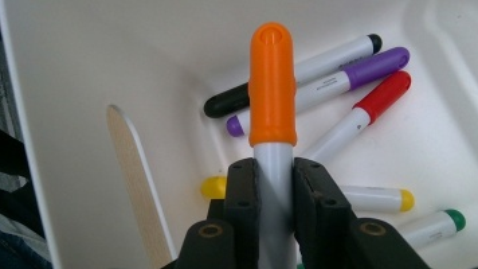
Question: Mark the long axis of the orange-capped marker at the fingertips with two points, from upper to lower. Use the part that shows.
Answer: (275,22) and (272,146)

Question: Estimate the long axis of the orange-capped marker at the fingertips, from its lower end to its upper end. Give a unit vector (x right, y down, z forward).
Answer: [0.04, -0.98, 0.21]

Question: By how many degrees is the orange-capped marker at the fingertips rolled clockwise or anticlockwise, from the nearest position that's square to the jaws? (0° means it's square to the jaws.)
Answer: Clockwise by 2°

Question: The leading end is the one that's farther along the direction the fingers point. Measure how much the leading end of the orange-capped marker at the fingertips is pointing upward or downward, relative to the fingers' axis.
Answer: Upward by 65°

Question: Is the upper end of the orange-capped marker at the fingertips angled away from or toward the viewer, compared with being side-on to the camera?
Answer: Away from the viewer

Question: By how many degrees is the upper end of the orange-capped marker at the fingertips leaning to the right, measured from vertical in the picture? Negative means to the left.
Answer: 1

